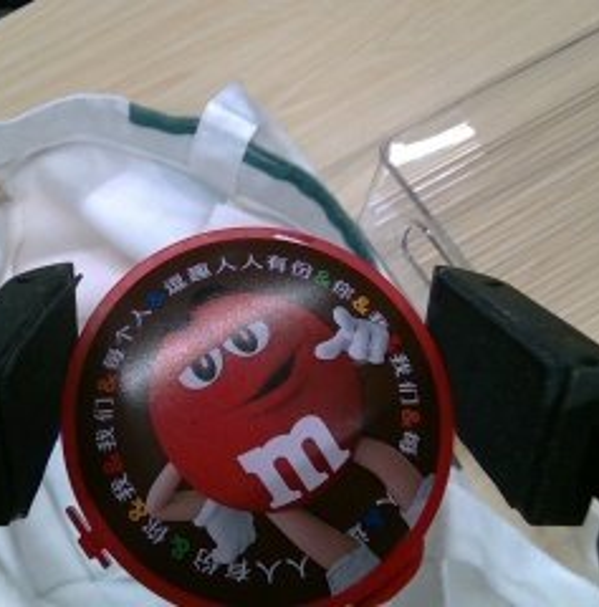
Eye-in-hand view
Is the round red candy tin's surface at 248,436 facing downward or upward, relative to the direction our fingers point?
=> Up
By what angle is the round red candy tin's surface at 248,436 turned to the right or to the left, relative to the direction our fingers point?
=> Left by 2 degrees
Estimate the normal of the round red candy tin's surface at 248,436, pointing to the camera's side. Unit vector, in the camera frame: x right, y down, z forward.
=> [0.11, -0.28, -0.95]
